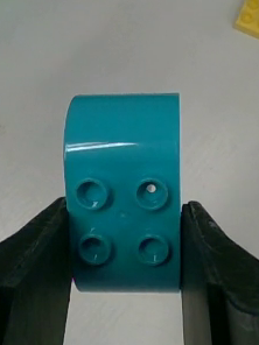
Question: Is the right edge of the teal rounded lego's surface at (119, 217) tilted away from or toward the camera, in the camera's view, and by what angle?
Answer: toward the camera by 6 deg

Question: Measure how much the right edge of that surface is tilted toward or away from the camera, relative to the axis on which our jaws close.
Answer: toward the camera by 3 deg

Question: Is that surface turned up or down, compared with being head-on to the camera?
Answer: down

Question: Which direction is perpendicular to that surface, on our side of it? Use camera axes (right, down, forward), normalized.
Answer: [-0.08, 0.33, -0.94]

